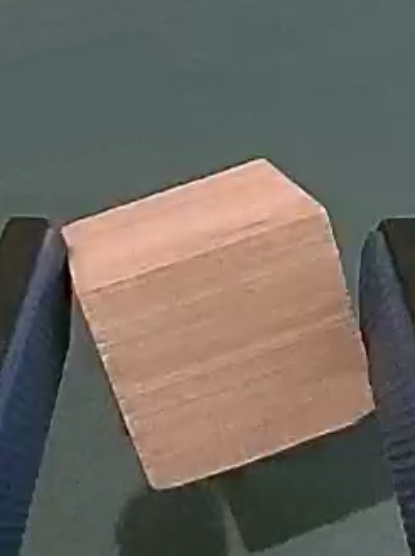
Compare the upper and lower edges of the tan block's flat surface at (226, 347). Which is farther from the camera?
the lower edge
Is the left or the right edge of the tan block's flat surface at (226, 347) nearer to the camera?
the left edge
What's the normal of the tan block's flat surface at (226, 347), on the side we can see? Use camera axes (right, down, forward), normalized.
[0.25, 0.35, -0.90]
